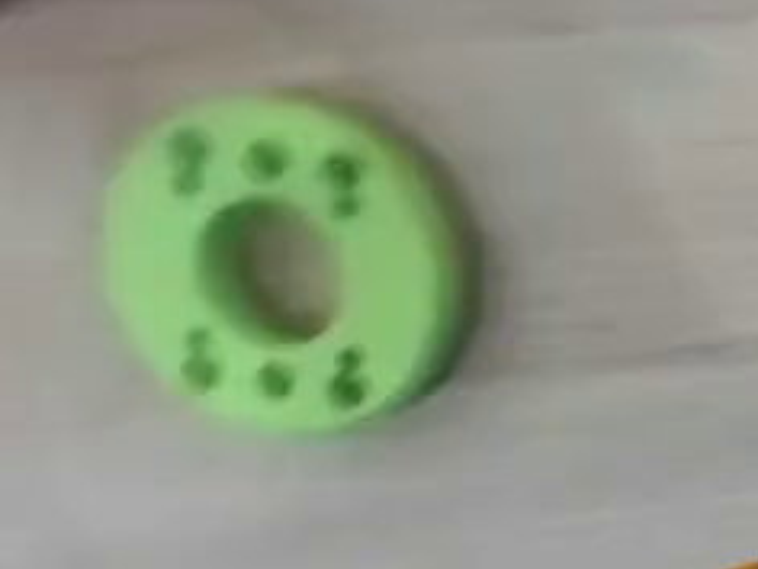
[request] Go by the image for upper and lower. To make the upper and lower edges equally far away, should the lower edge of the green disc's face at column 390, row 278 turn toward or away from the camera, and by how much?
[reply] turn it toward the camera by 7 degrees
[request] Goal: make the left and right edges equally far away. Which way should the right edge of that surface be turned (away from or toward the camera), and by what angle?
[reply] turn it away from the camera by 27 degrees
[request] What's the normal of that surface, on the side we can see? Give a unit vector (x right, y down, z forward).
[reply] (-0.46, 0.11, -0.88)
